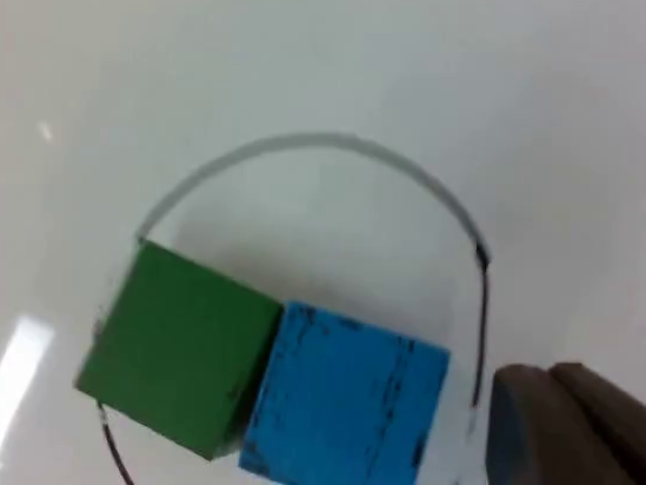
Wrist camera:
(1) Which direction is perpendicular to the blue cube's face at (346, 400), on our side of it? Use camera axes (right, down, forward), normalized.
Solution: [-0.08, -0.17, -0.98]
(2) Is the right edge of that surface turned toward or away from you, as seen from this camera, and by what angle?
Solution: Toward me by 3 degrees.
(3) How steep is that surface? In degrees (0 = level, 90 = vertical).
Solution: 2 degrees.
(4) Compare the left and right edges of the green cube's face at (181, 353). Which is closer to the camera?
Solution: The right edge.
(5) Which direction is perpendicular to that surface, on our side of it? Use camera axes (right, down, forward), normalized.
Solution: [-0.10, -0.17, -0.98]
